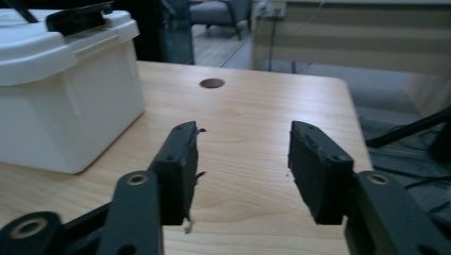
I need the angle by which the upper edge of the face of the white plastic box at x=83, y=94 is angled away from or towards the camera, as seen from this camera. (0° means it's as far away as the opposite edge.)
towards the camera by 12°
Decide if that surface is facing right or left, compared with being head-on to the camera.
right
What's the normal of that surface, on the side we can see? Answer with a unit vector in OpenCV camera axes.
[0.96, 0.21, -0.19]
